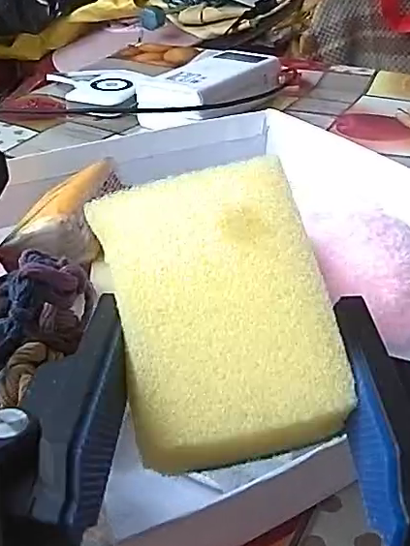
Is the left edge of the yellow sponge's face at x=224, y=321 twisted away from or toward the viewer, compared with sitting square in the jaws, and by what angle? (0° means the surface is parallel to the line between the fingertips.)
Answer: Away by 10 degrees.
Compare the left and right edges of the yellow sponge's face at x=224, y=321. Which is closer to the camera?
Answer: Right.
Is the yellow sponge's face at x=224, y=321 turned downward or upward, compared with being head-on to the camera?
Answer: Up.
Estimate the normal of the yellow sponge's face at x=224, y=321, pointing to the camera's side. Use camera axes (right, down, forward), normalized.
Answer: x=-0.21, y=-0.43, z=-0.88
